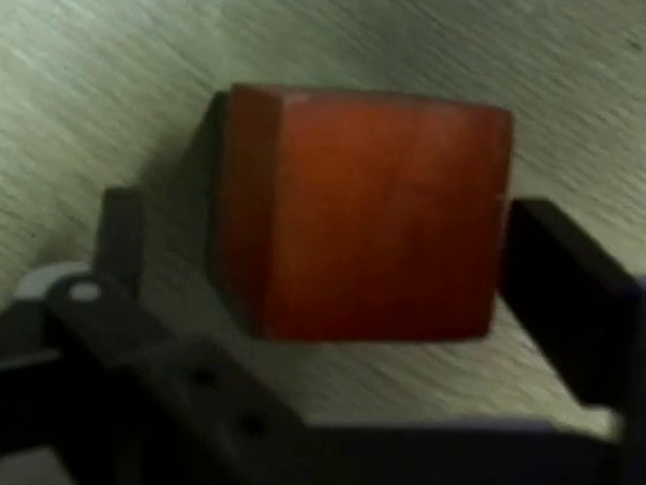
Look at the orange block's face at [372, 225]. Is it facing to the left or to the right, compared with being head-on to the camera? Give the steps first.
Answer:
Normal (right, down, forward): x=0.26, y=0.16, z=-0.95
Result: Right.
